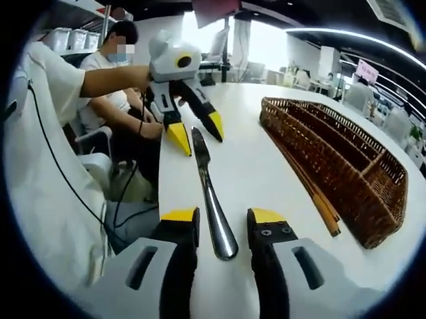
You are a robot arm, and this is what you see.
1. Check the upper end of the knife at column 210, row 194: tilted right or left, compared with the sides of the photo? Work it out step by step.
Ends: upper column 196, row 126; lower column 226, row 260
Result: Left.
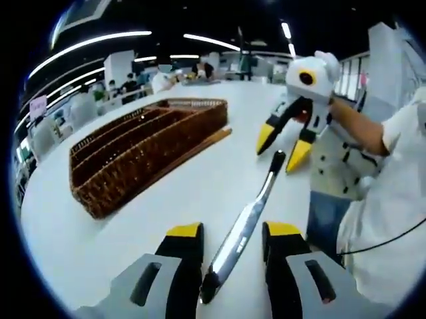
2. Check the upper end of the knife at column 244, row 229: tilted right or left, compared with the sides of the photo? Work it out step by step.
Ends: upper column 282, row 151; lower column 195, row 299
Result: Right.
